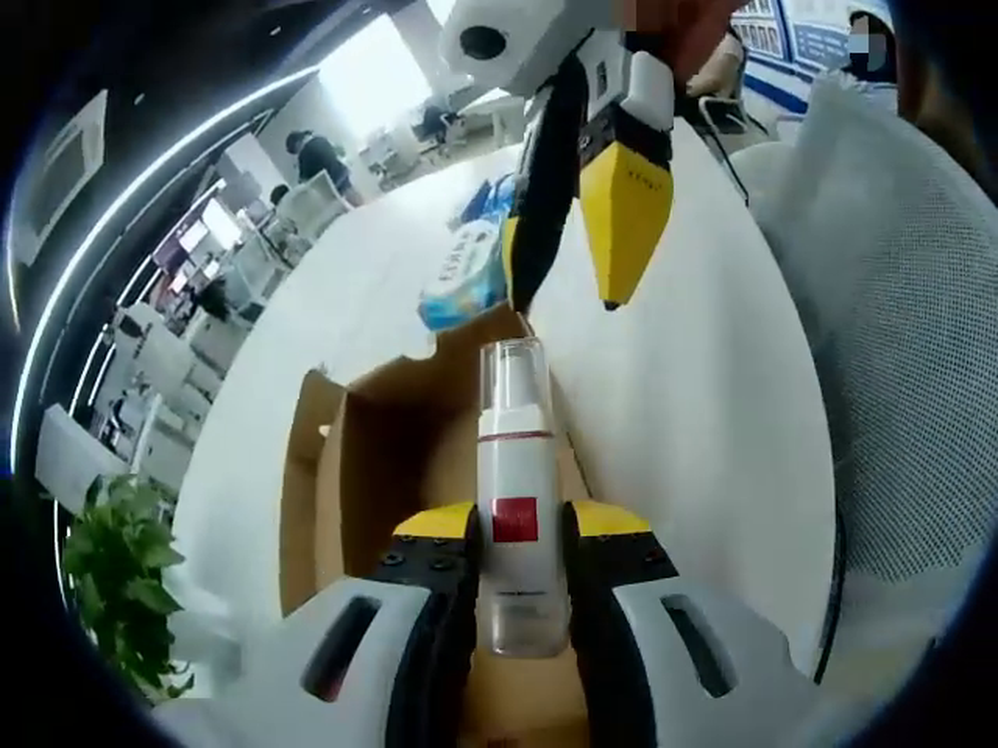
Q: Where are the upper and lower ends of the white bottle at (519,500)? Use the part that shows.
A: (511,337) and (527,658)
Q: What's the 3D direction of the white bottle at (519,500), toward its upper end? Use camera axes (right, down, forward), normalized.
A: [-0.02, -0.86, 0.50]
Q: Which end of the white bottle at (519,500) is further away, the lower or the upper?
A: the upper end
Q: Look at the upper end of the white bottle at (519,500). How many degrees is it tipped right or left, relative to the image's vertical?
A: left by 3°
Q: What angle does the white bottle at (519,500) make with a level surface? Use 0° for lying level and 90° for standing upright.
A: 5°
